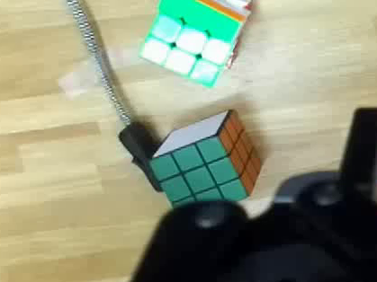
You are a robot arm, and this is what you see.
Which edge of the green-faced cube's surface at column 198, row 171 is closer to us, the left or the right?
right
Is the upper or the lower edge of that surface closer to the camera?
upper
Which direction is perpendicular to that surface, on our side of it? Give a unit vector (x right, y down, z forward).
[-0.22, 0.42, -0.88]
